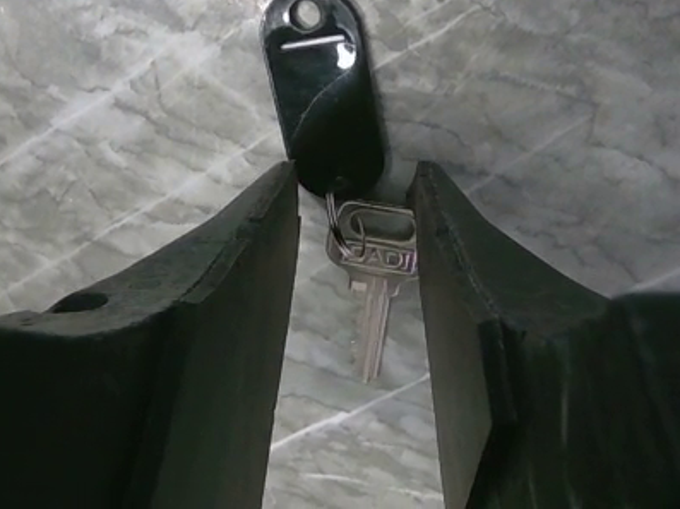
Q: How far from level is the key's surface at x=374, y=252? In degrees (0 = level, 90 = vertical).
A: 5 degrees
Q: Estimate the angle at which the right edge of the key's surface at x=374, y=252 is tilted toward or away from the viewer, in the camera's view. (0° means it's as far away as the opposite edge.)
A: 14 degrees toward
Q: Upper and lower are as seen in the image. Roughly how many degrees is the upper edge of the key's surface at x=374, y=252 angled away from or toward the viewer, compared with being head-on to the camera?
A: 38 degrees toward
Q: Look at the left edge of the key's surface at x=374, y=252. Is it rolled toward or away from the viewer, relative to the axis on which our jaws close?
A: Away
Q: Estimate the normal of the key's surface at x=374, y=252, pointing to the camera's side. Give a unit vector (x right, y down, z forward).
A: (-0.23, 0.61, -0.76)
